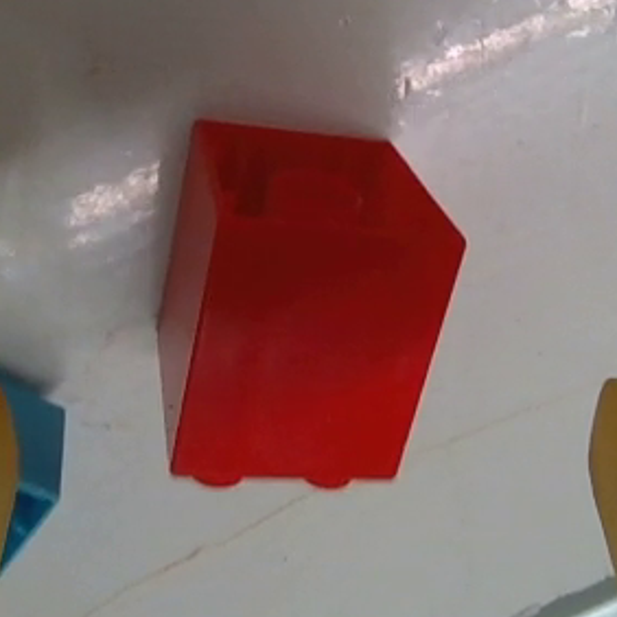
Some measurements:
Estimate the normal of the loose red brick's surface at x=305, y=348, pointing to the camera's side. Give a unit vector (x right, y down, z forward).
[0.21, 0.56, -0.80]
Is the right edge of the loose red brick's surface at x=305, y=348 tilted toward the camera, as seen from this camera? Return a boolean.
False
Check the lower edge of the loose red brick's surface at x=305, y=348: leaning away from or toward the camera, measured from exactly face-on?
Away.
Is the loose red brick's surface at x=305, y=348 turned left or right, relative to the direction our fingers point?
Right.
